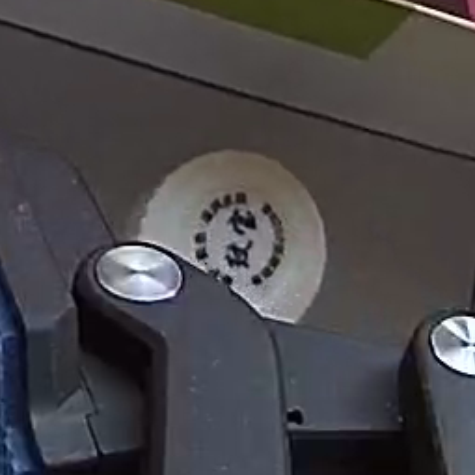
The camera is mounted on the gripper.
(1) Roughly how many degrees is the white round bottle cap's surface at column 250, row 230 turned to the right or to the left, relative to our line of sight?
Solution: Right by 24°.
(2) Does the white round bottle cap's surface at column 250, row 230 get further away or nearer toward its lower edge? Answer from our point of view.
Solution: Nearer.
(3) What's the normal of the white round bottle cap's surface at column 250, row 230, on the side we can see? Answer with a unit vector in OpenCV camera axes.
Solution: x=0.38, y=-0.26, z=-0.89
